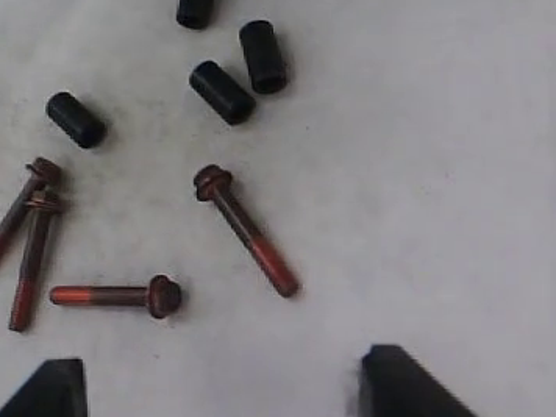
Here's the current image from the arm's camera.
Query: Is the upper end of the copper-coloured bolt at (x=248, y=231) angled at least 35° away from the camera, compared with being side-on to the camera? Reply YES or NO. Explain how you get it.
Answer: Ends: upper (x=201, y=169); lower (x=295, y=293)
Axis, lower to upper (right, down, forward): (-0.57, -0.72, 0.39)
Result: NO
